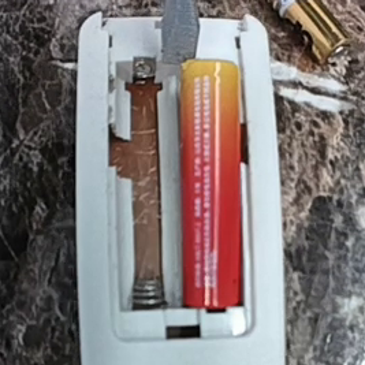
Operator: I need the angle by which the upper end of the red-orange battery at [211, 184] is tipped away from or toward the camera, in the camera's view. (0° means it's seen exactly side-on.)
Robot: 7 degrees away
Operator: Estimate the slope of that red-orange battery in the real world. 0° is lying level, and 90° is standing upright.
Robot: 6 degrees
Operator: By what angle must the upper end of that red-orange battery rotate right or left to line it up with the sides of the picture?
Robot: turn it 1 degree right
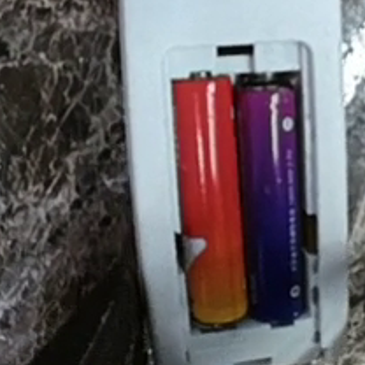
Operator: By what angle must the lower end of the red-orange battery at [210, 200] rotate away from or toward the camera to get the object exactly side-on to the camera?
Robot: turn it 21 degrees toward the camera
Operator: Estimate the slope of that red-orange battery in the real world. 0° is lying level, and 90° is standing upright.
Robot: 1 degree
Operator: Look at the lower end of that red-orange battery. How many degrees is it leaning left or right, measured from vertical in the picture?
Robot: 4 degrees right
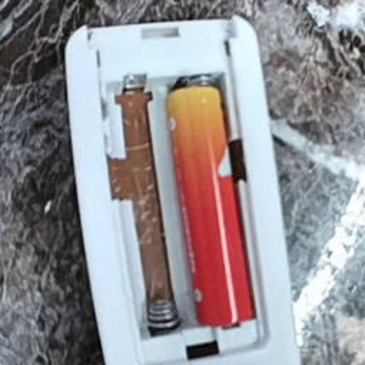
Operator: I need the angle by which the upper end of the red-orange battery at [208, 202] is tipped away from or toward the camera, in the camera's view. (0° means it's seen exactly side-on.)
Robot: 1 degree away
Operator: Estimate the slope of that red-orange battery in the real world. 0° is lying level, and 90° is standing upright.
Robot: 1 degree
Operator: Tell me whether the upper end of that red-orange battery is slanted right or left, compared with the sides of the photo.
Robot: left
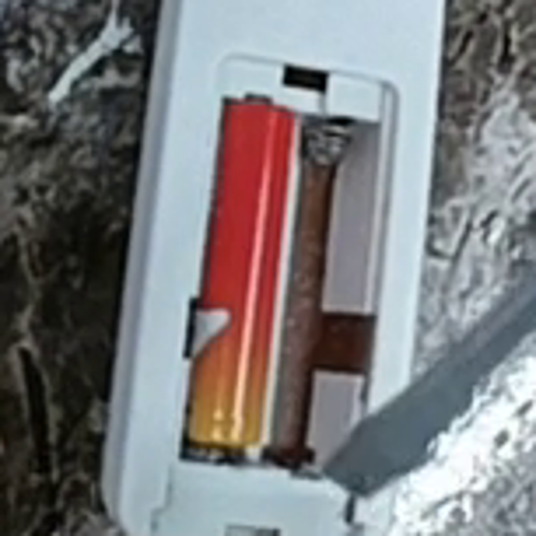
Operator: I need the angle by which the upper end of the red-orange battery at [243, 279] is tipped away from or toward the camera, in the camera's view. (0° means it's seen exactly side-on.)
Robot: 1 degree away
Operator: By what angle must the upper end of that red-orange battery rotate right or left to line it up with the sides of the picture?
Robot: turn it 7 degrees left
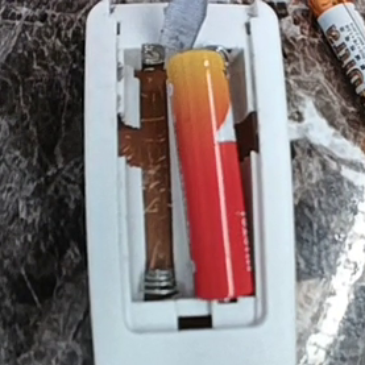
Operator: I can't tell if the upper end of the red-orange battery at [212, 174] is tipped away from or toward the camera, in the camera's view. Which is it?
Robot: away
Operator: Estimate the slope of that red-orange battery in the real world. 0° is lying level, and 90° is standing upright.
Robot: 3 degrees
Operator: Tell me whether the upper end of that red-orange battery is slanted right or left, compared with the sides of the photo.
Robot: left
